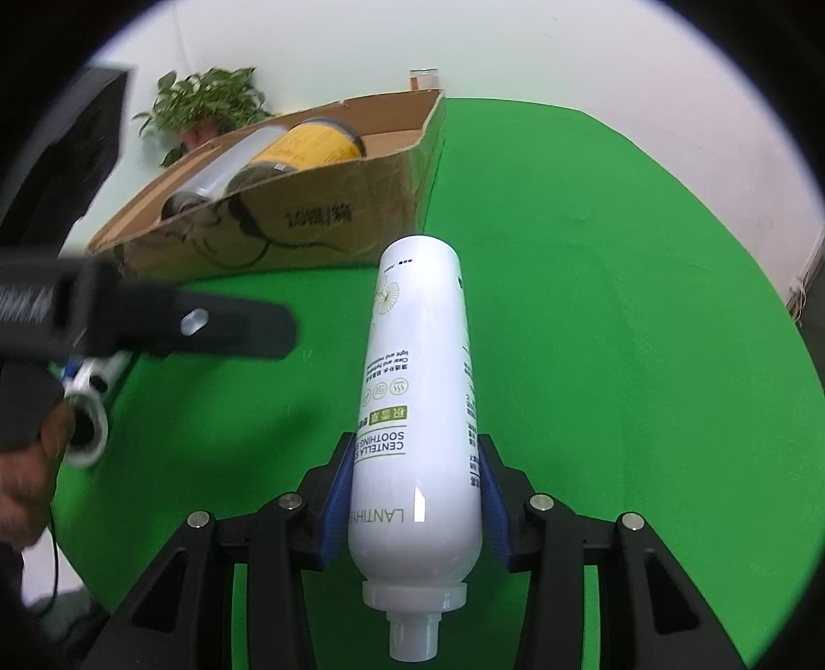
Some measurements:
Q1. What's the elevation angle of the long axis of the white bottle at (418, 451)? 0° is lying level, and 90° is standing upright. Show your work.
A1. Ends: upper (420, 235); lower (414, 661)
Axis, lower to upper (right, down, forward): x=0.02, y=-0.82, z=0.57
Up: x=-0.11, y=-0.64, z=-0.76
Result: 5°

